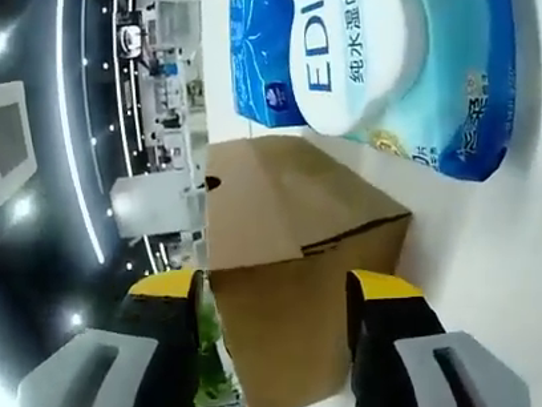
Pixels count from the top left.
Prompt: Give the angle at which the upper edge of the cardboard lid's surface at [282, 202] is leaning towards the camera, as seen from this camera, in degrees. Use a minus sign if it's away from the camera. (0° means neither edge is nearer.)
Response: -61

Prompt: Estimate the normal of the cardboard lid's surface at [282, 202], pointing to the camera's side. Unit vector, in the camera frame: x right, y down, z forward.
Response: x=0.01, y=-0.87, z=-0.49

